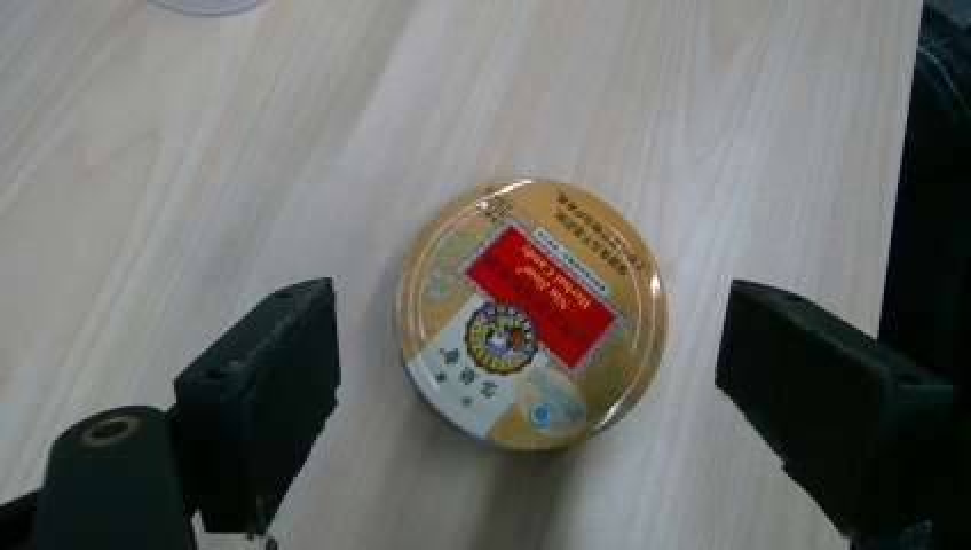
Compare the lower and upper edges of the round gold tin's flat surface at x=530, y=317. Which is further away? Upper.
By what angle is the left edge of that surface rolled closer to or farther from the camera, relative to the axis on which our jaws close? Closer by 4°.
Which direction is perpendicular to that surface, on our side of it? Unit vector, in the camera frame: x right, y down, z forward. x=0.07, y=-0.26, z=-0.96
